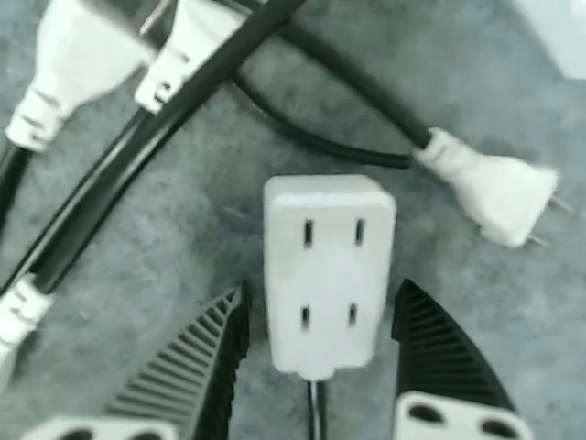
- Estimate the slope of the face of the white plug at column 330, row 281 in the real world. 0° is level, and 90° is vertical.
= 6 deg
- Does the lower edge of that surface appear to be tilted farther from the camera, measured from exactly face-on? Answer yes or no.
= yes
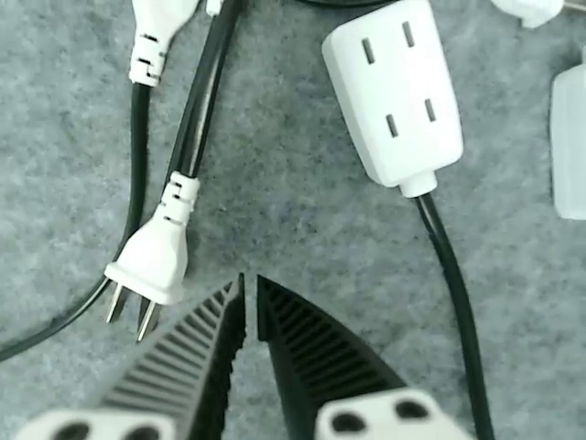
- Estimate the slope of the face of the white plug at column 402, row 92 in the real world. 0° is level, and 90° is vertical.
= 5 deg
